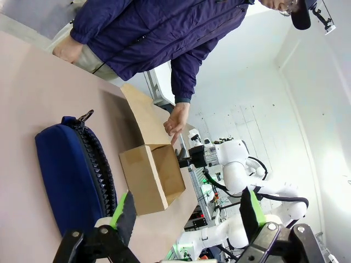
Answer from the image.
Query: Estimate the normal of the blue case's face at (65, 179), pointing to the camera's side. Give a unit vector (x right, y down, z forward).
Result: [-0.02, -0.07, -1.00]
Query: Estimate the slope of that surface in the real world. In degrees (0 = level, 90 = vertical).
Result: 75 degrees
